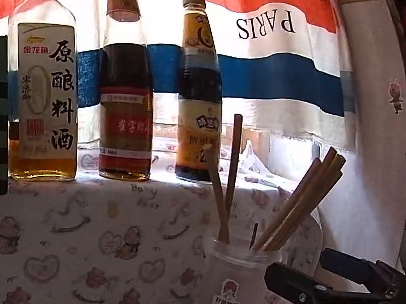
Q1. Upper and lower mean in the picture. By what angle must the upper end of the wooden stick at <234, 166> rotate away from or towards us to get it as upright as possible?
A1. Turn it 25 degrees away from us.

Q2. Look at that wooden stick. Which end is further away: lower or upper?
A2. The lower end.

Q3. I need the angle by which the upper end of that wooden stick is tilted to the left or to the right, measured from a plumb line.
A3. 3 degrees to the right.

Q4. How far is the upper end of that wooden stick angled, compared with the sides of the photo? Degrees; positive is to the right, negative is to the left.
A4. 7

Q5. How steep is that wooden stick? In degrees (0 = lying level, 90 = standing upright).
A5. 65 degrees.

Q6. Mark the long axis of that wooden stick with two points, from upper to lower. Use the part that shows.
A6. <238, 113> and <225, 218>

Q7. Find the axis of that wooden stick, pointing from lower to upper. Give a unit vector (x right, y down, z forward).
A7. [0.08, -0.90, -0.43]

